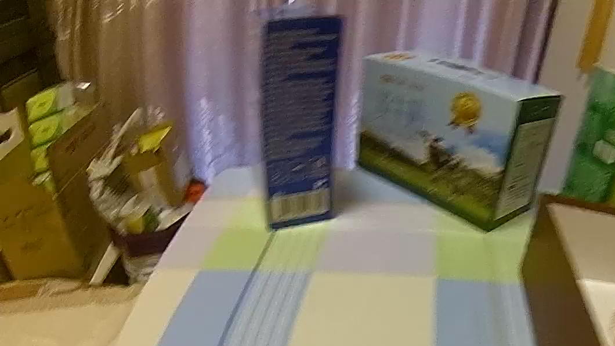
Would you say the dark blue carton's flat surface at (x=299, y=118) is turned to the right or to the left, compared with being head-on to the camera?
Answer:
To the right.
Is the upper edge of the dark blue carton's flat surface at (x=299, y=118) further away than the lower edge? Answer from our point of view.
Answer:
No.
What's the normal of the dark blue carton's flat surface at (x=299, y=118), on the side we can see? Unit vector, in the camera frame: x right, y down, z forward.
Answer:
[0.23, 0.41, -0.88]
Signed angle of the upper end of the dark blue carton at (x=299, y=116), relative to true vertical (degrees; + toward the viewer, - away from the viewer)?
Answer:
0
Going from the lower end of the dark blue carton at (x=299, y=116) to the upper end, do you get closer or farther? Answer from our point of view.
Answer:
Closer.
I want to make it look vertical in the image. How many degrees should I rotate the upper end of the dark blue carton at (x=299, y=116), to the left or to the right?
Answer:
Turn it to the left by 3°.
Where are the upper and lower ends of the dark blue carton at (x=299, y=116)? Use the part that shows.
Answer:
(x=308, y=8) and (x=297, y=227)
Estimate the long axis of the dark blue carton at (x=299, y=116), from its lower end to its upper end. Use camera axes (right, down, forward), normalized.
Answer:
[0.00, -0.90, -0.43]
